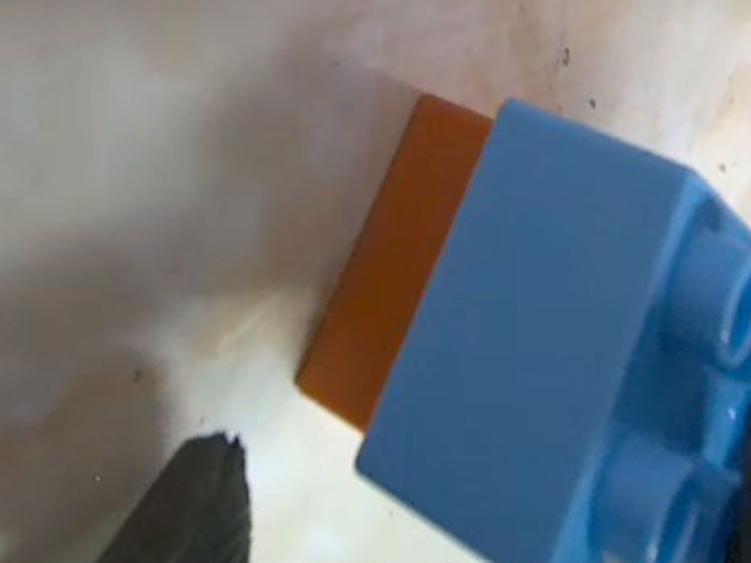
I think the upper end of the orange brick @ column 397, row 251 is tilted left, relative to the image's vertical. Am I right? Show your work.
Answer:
Ends: upper column 463, row 104; lower column 325, row 411
Result: no
